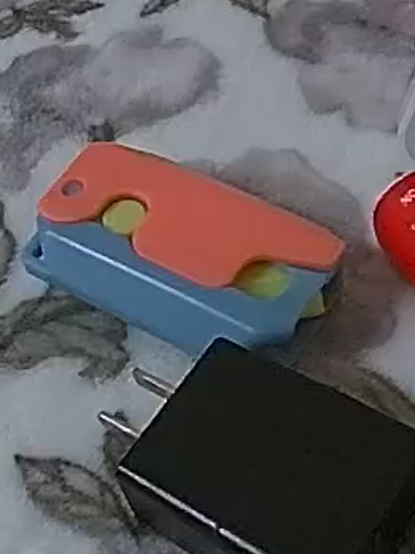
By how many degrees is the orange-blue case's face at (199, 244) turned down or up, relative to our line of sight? 34 deg up.
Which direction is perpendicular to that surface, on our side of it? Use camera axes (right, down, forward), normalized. (-0.06, -0.53, -0.85)
